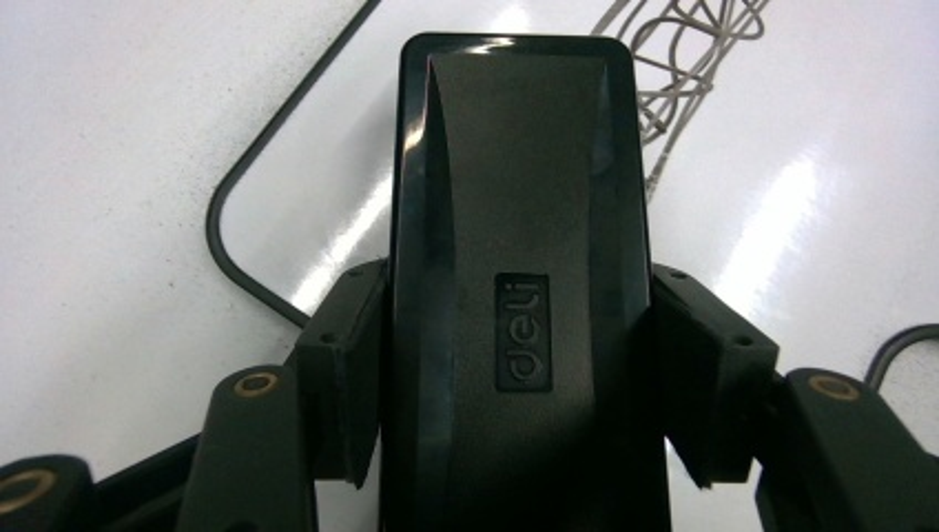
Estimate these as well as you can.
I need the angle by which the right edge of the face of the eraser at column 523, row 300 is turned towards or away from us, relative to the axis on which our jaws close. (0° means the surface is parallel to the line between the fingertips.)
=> Away by 2°
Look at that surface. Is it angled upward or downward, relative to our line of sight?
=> Up
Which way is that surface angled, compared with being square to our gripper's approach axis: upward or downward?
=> Up
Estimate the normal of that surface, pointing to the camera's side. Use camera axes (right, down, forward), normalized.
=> [0.03, -0.24, -0.97]
